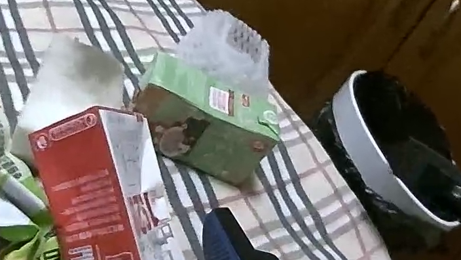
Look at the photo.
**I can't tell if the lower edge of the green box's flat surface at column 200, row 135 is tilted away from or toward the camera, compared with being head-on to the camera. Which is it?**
Away from the camera.

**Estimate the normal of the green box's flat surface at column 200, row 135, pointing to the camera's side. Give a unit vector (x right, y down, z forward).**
x=0.02, y=0.66, z=-0.76

